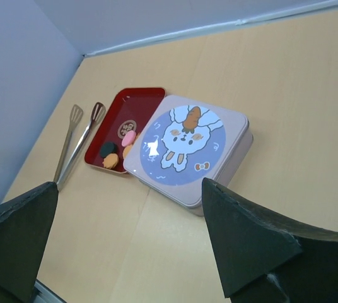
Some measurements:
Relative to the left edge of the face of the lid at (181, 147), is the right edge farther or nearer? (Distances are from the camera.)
Nearer
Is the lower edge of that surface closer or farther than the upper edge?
Closer
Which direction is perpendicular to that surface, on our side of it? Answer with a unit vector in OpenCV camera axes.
(-0.42, -0.45, -0.79)
